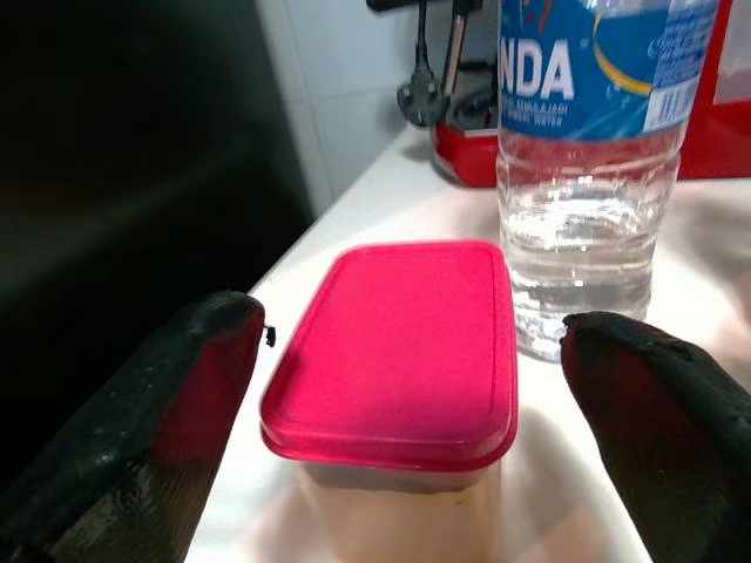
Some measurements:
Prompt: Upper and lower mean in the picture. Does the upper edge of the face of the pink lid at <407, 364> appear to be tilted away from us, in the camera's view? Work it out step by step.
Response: Normal (right, down, forward): [-0.17, -0.83, -0.54]
Result: Yep.

